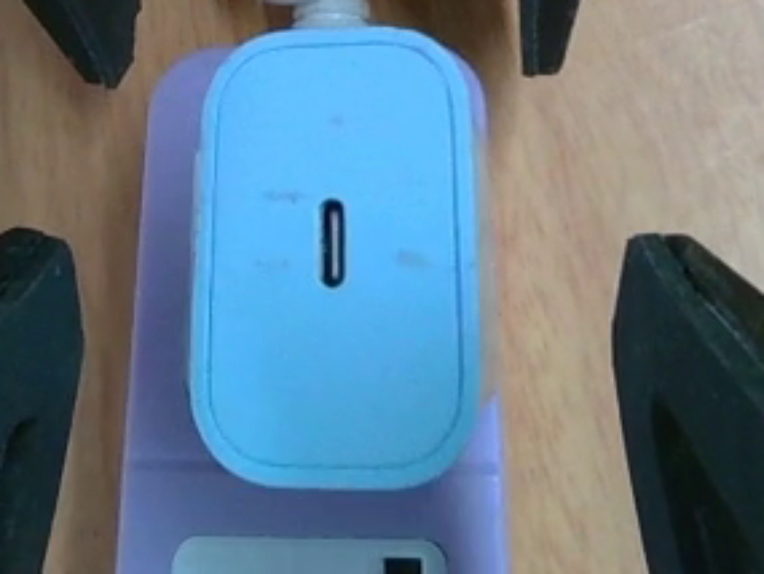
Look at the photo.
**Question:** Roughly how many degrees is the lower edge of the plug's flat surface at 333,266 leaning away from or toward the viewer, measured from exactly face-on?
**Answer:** toward the viewer by 3 deg

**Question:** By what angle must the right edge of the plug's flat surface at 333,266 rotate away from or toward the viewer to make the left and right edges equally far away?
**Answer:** turn it away from the viewer by 10 deg

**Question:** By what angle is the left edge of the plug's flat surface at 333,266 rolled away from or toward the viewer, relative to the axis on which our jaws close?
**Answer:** away from the viewer by 9 deg

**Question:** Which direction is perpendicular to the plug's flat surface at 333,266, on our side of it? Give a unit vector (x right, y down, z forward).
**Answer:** [-0.13, -0.03, -0.99]

